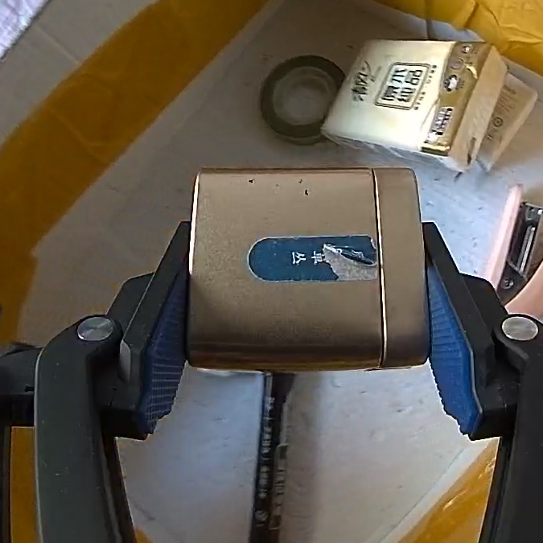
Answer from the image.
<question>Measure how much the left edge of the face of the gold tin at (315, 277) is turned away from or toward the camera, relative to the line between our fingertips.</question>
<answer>1 degree toward the camera.</answer>
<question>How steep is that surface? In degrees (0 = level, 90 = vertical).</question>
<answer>16 degrees.</answer>
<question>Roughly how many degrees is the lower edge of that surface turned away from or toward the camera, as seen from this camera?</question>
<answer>12 degrees toward the camera.</answer>
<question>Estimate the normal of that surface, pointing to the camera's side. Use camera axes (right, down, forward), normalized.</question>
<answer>[-0.05, -0.22, -0.97]</answer>
